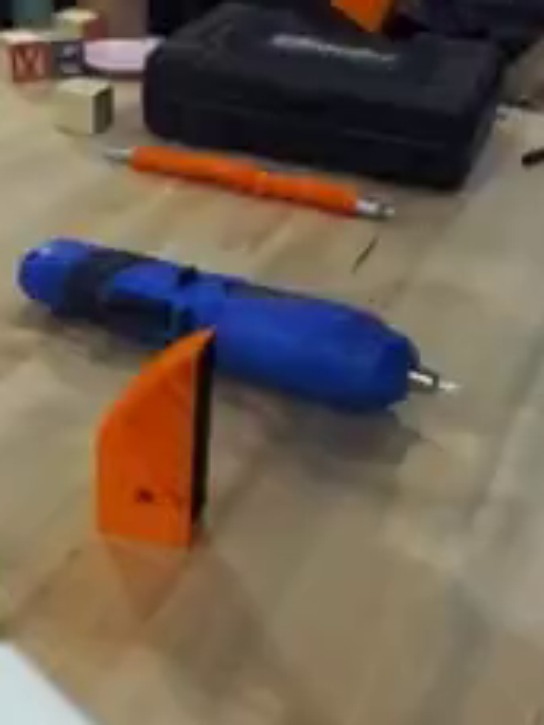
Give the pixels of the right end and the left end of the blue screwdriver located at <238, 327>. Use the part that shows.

<451, 395> and <22, 257>

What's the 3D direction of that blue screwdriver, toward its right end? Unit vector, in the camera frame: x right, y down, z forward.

(0.88, 0.29, -0.37)

